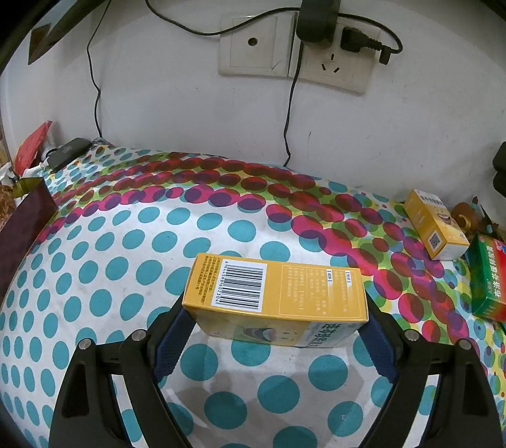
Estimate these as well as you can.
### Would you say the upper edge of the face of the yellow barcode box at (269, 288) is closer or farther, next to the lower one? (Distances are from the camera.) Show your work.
Normal (right, down, forward): [-0.03, -0.68, -0.74]
Result: Farther

